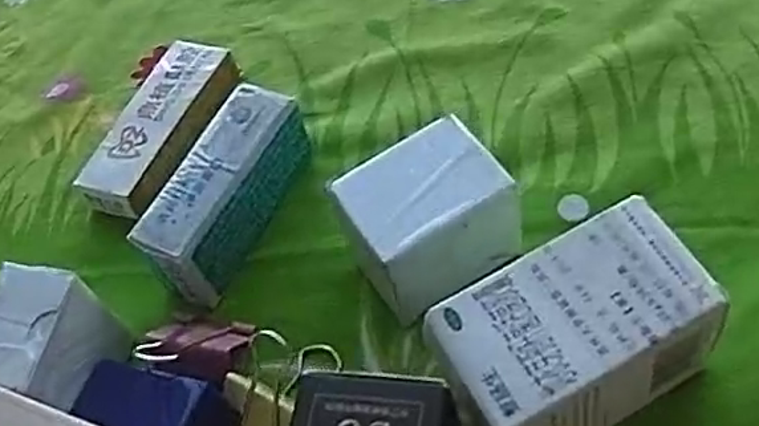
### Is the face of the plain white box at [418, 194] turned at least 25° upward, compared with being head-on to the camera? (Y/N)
Y

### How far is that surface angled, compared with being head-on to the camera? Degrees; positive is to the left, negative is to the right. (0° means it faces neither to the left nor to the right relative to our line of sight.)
12

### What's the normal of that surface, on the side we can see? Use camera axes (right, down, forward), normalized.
[-0.20, -0.56, -0.81]

